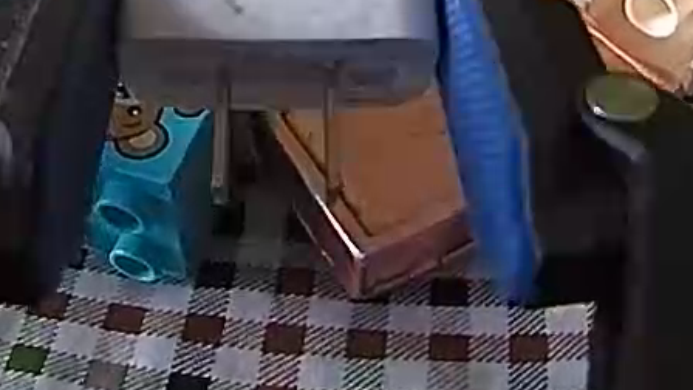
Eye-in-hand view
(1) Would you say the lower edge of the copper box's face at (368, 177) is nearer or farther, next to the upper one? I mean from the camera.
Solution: Nearer.
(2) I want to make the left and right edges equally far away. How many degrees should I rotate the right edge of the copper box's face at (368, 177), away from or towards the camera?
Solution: Turn it 1 deg towards the camera.
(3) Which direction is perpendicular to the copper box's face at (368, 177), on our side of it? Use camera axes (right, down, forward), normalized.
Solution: [0.00, -0.61, -0.79]
